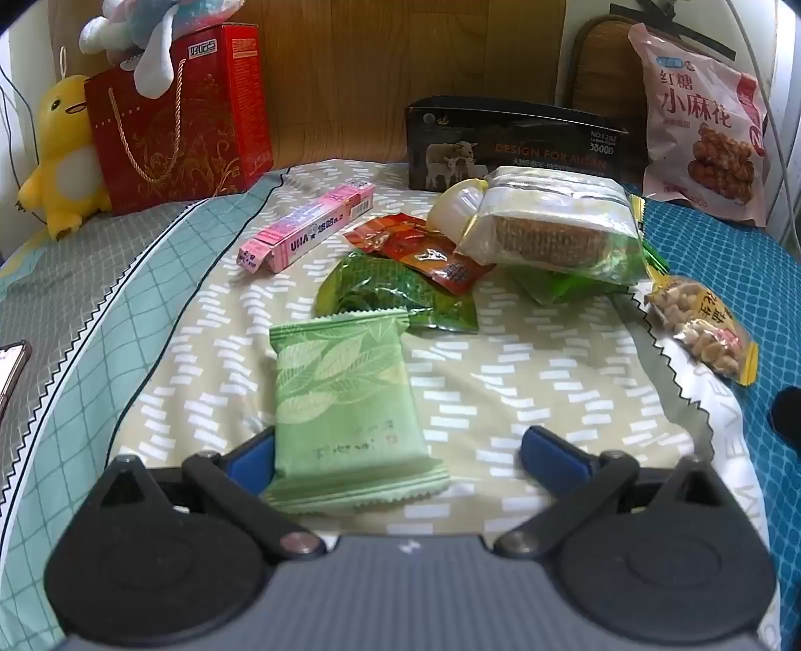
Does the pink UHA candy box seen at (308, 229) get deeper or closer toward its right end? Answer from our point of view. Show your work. Ends: right (375, 188); left (244, 274)
Axis, left to right (right, down, forward): [0.48, -0.58, 0.66]
Result: deeper
